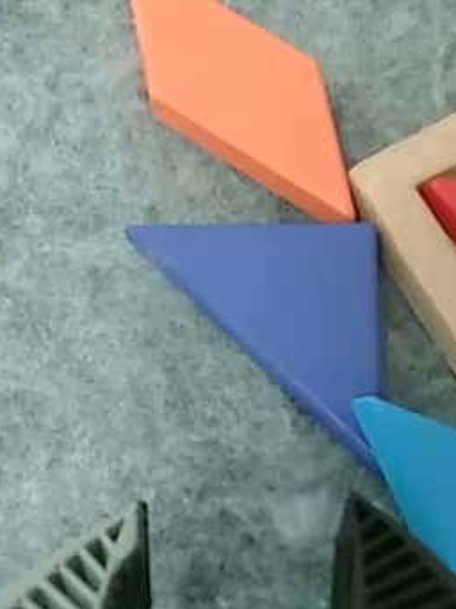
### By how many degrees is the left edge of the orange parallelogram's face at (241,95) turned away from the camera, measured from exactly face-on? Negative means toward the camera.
-2

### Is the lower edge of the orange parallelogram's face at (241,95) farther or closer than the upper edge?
closer

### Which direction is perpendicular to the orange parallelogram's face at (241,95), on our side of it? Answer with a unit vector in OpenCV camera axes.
[0.02, -0.37, -0.93]

